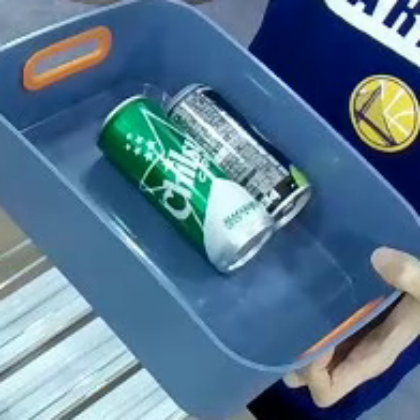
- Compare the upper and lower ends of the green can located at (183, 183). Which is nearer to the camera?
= lower
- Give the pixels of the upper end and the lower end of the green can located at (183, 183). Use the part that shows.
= (114, 109) and (250, 258)
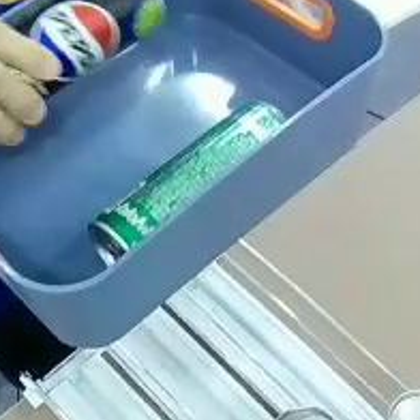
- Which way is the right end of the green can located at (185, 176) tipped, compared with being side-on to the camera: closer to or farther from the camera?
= farther
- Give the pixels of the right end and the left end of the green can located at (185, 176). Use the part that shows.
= (277, 106) and (95, 249)
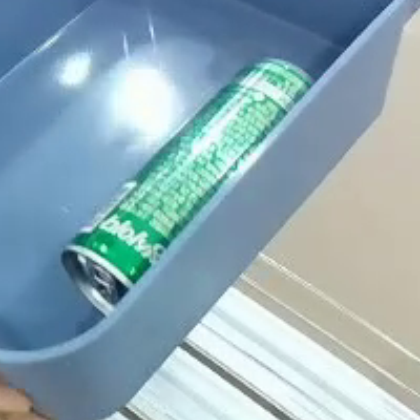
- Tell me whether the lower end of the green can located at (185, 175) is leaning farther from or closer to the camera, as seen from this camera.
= closer
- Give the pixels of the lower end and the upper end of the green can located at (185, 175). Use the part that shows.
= (79, 290) and (292, 62)
